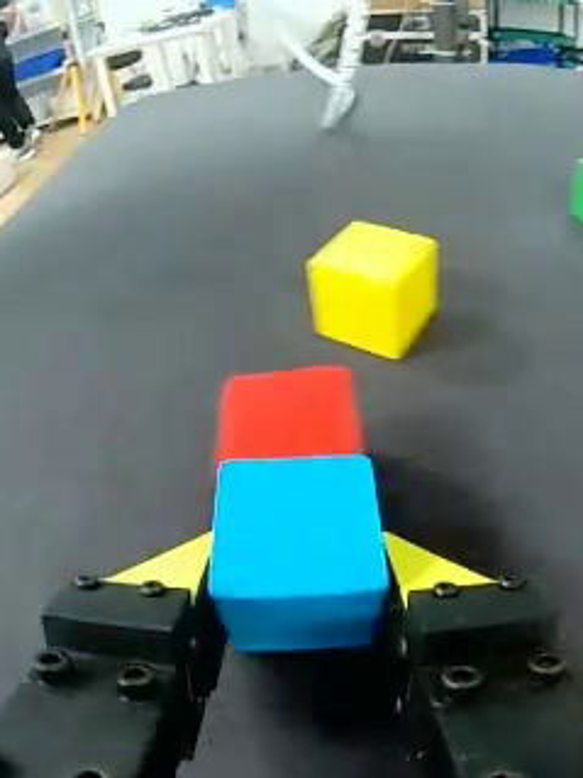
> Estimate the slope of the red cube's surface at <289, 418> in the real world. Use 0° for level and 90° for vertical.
1 degree
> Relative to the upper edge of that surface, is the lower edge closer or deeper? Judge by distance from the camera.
closer
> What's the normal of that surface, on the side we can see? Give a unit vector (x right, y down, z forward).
x=-0.13, y=-0.70, z=-0.70
